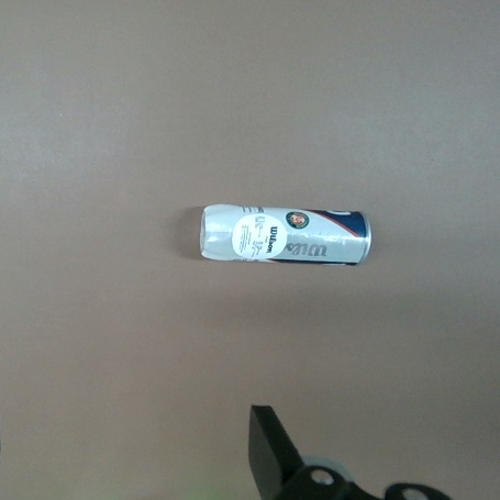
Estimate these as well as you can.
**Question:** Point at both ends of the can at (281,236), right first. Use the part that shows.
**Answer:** (371,238) and (201,235)

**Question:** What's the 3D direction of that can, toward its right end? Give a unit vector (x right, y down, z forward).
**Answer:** x=0.98, y=0.02, z=0.21

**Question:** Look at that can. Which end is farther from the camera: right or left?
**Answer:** Right

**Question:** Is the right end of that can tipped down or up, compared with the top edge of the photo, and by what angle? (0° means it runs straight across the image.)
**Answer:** 1 degree down

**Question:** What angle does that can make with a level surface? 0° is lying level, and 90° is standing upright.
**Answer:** 0 degrees

